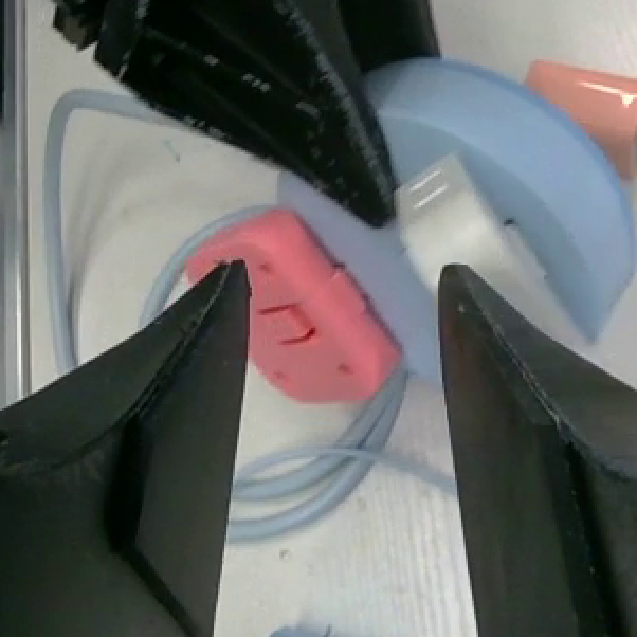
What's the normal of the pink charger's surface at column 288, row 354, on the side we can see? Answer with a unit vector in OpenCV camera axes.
[-0.50, 0.65, -0.57]

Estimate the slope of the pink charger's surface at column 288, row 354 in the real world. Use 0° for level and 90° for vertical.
54°

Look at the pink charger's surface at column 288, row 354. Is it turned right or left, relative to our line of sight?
left

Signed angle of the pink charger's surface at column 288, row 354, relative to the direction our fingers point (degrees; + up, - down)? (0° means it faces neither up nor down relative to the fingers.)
11

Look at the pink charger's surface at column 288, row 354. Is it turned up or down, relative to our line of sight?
down

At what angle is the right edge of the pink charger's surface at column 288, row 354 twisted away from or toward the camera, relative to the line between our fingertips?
29° toward the camera

